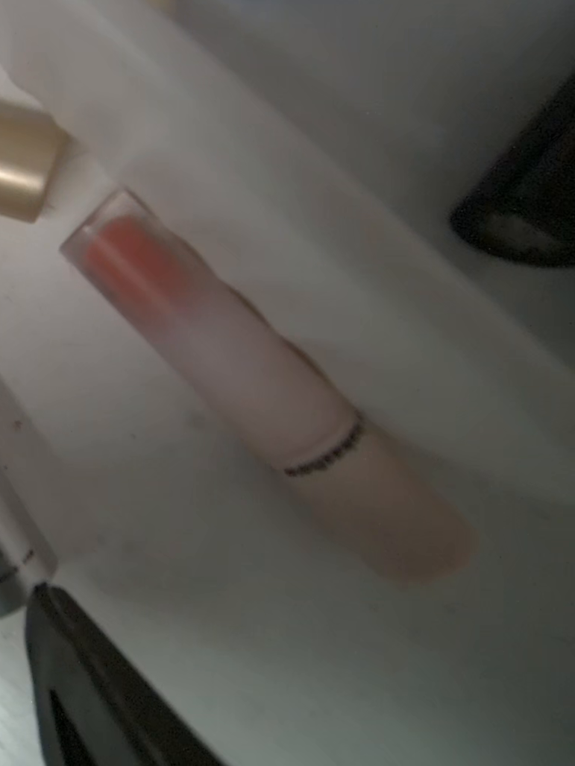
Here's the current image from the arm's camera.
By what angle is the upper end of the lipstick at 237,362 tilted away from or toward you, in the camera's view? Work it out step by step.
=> Ends: upper 90,215; lower 448,573
Axis, lower to upper (right, down, forward): [-0.60, -0.72, -0.35]
Result: Toward by 19 degrees
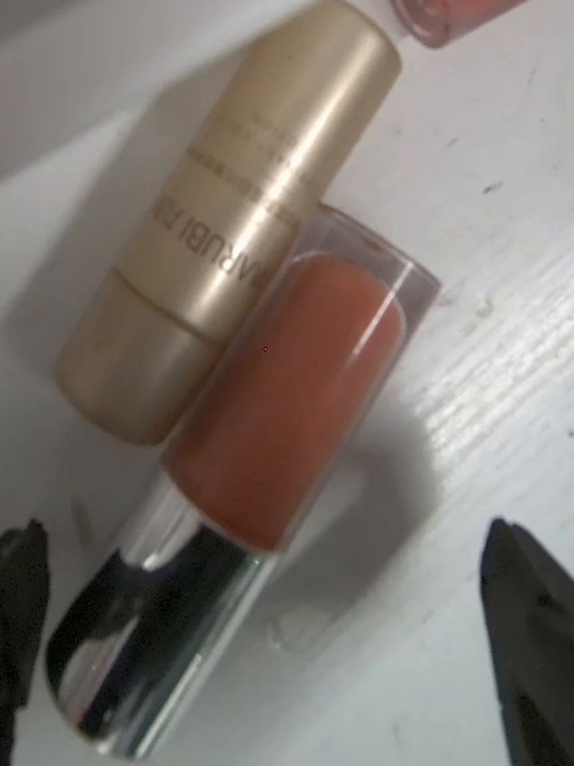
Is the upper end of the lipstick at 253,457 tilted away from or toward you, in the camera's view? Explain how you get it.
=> Ends: upper 381,238; lower 86,741
Axis, lower to upper (right, down, forward): [0.54, -0.83, -0.13]
Result: Toward
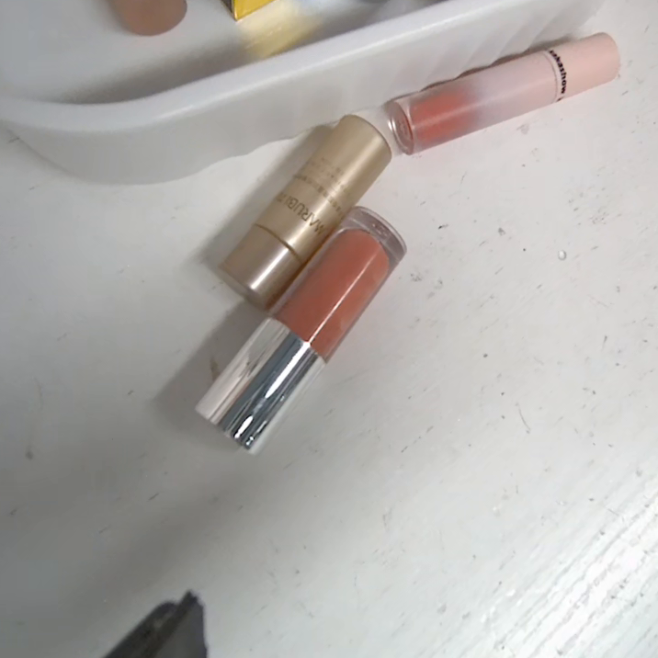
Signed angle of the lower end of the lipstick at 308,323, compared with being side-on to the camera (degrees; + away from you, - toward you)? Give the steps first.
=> Ends: lower 226,435; upper 384,220
Axis, upper to lower (right, down, forward): [-0.59, 0.78, -0.20]
Result: -11
